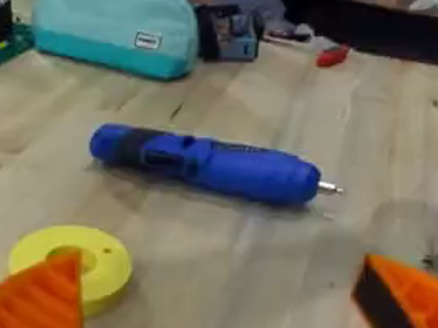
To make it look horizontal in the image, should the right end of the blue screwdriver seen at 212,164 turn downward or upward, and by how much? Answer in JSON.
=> {"turn": "up", "degrees": 12}
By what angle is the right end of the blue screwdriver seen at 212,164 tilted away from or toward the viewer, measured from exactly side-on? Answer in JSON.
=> {"direction": "toward", "degrees": 10}
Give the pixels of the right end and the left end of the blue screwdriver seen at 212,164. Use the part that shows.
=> 342,192 and 91,138
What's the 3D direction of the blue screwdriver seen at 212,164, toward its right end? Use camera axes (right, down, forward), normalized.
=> (0.96, 0.22, -0.16)
